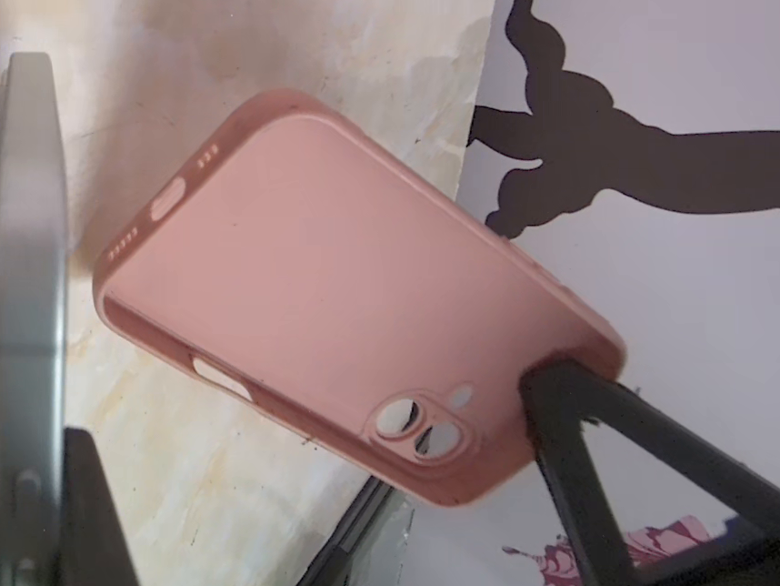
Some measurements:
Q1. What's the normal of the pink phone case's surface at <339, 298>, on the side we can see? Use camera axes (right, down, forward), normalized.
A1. (0.43, 0.69, -0.59)

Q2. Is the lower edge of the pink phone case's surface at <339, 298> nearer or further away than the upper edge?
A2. Further away.

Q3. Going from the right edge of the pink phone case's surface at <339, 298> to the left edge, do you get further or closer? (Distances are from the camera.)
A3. Closer.

